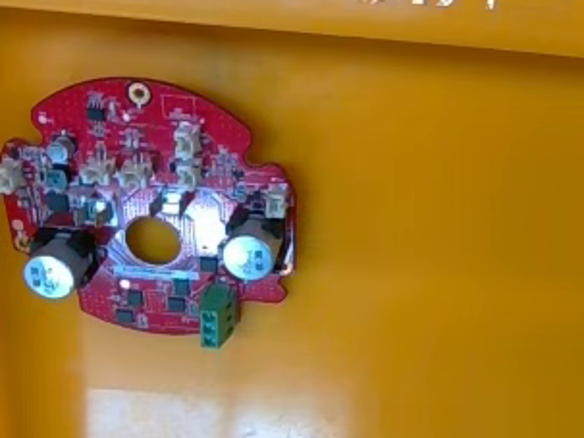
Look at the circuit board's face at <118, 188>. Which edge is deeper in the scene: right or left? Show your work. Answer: Normal (right, down, forward): x=-0.15, y=0.46, z=-0.87
Result: the left edge
